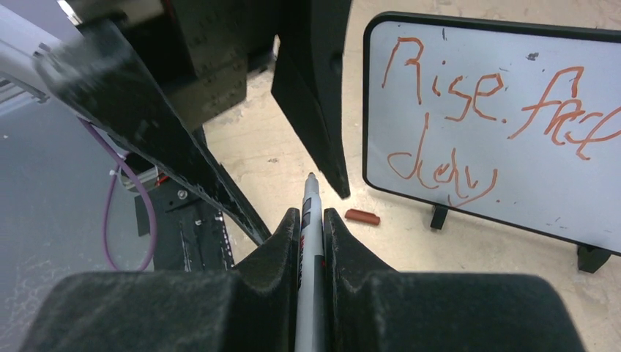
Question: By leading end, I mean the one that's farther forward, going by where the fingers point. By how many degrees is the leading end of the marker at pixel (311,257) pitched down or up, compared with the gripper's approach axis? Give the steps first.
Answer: Ends: upper (312,172); lower (309,351)
Axis, lower to upper (right, down, forward): [0.01, -0.38, 0.92]
Fingers: [0.01, -0.72, 0.70]
Result: 23 degrees down.

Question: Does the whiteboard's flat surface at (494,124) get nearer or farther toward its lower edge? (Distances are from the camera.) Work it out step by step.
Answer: Normal (right, down, forward): [-0.40, 0.75, -0.53]
Result: Farther.

